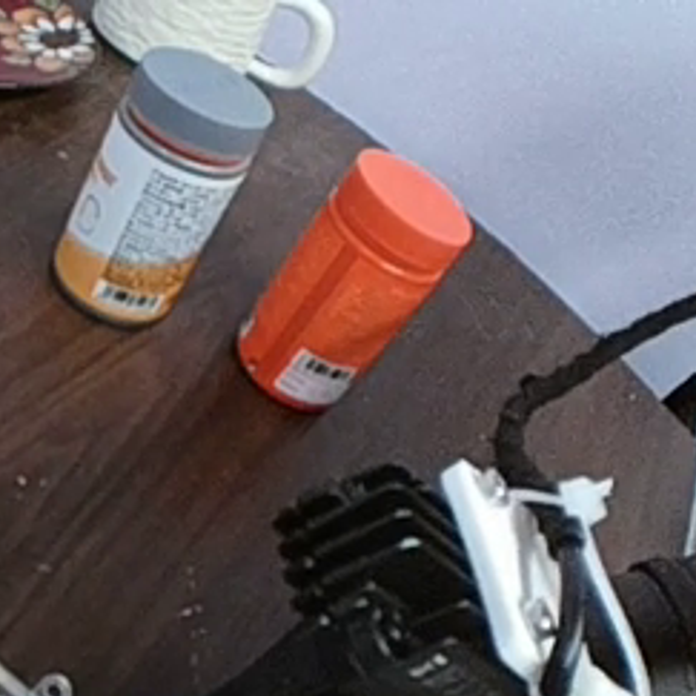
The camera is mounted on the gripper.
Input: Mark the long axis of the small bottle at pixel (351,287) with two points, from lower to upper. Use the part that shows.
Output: (265,391) and (437,181)
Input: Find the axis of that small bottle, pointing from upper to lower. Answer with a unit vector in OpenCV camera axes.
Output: (-0.57, 0.64, 0.51)
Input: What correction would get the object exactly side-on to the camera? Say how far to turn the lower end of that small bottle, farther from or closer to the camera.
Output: turn it closer to the camera by 29 degrees
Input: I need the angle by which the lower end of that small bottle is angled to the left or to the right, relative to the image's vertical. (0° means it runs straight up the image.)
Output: left by 39 degrees
